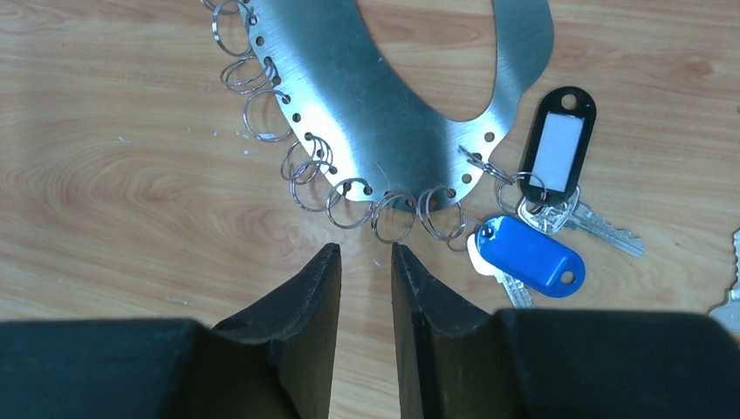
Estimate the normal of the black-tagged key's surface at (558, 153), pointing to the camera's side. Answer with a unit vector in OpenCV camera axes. [-0.21, 0.12, -0.97]
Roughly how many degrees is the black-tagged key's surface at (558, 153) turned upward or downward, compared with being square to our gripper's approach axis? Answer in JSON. {"direction": "up", "degrees": 44}
